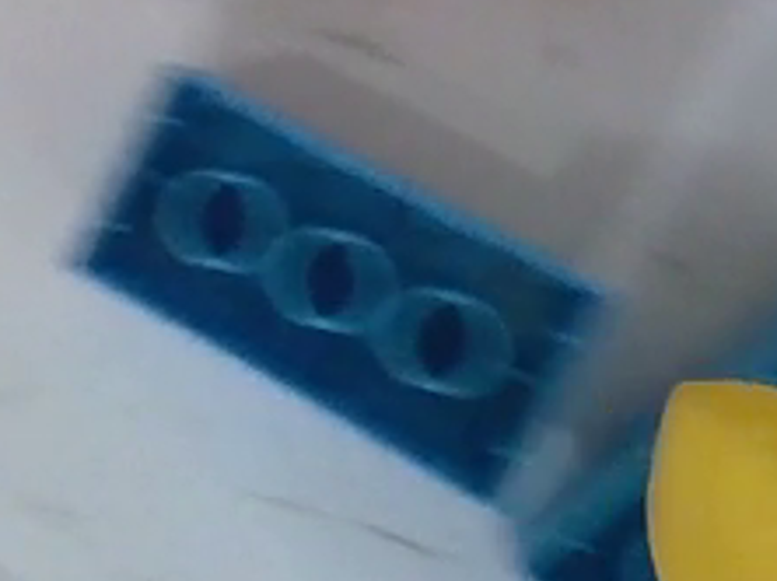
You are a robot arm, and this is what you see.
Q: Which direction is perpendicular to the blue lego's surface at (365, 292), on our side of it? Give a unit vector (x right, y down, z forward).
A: [0.03, 0.06, -1.00]
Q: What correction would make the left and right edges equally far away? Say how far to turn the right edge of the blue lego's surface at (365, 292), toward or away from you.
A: Turn it toward me by 1 degree.
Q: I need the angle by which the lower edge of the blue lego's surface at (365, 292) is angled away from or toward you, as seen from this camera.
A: Away by 4 degrees.
